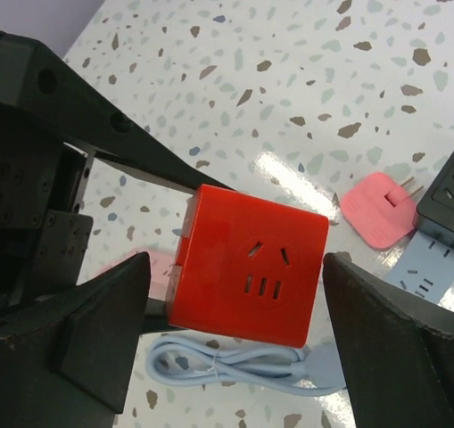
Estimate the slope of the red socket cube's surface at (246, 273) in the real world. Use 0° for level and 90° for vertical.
36 deg.
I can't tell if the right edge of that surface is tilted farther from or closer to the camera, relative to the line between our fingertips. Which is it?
Farther from the camera.
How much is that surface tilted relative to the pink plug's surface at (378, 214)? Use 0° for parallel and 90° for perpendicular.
35 deg.
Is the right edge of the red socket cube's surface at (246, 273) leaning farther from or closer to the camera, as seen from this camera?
Farther from the camera.
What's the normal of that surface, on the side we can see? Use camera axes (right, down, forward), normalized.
x=0.17, y=-0.09, z=-0.98
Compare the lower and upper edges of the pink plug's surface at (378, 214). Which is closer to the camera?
The lower edge.
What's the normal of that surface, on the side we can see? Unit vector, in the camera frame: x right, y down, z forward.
x=-0.40, y=-0.22, z=-0.89
